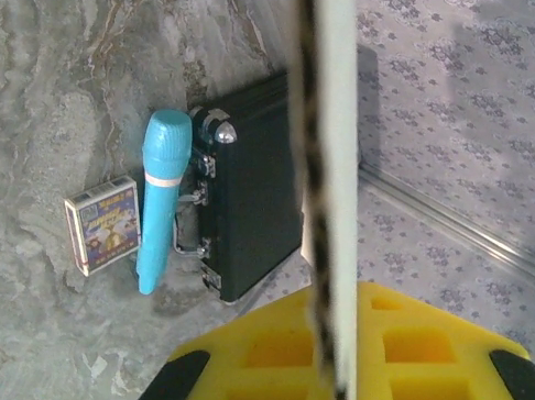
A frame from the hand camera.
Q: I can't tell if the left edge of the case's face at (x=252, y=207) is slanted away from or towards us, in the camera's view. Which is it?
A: Towards
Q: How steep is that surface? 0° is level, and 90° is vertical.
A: 0 deg
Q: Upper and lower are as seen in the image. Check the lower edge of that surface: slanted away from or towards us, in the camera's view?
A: Away
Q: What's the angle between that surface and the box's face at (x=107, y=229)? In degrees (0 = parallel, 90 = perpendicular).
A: 1 deg
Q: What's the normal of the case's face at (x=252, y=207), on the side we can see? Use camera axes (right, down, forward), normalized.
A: x=0.71, y=0.50, z=-0.49
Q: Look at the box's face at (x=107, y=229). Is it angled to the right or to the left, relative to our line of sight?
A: Right
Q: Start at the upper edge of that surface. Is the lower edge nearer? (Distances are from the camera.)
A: No
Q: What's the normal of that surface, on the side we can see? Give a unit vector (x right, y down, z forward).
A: x=0.72, y=0.48, z=-0.49
